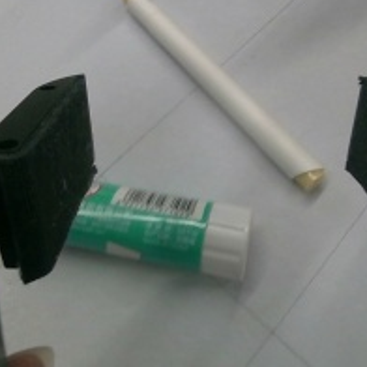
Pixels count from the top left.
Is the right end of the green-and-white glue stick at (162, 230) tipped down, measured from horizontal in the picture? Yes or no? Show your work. Ends: right (248, 251); left (75, 208)
Result: yes
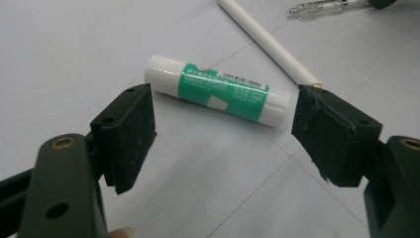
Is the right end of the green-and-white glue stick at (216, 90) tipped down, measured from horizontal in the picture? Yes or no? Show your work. Ends: right (285, 113); left (146, 67)
Result: yes
